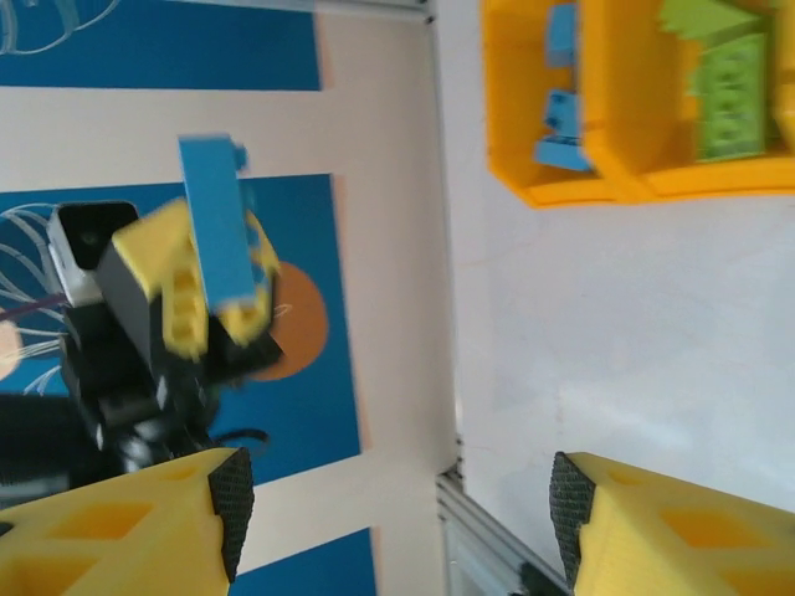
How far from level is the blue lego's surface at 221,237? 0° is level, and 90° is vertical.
89°.
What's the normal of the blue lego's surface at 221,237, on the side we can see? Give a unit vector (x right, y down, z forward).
[0.45, 0.12, -0.88]
